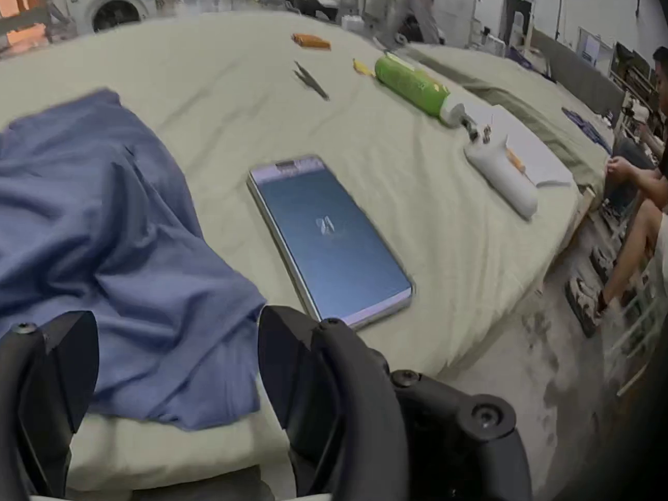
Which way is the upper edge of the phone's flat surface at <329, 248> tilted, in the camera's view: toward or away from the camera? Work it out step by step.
Normal (right, down, forward): [0.24, -0.59, -0.77]
Result: away from the camera
